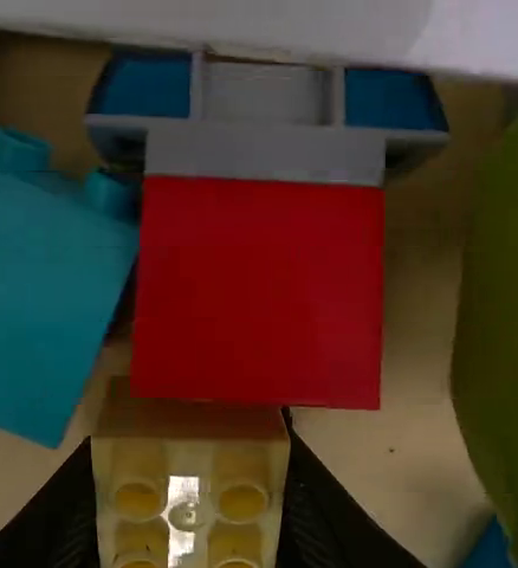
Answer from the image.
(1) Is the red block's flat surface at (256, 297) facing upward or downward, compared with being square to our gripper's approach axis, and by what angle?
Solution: 30° upward
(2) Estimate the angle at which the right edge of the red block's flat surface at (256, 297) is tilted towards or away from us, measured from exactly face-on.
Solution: 5° away from us
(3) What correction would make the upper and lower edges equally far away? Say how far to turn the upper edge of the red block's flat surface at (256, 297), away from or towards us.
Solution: turn it 3° towards us
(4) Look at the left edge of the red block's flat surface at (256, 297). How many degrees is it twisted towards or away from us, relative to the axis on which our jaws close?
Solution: 3° away from us
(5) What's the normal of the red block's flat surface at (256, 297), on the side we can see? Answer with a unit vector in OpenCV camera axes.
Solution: [0.09, -0.08, -0.99]
